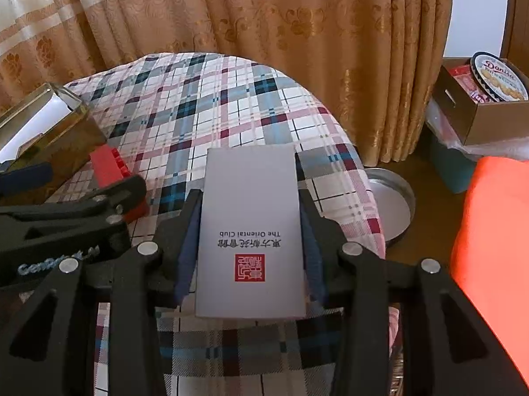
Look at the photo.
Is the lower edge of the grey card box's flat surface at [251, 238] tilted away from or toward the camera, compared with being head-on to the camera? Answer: Toward
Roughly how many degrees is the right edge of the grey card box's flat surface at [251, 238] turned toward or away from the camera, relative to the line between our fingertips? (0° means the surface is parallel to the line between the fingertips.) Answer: 2° toward
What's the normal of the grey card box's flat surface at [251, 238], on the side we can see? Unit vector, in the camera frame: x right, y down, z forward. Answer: [0.03, -0.38, -0.92]
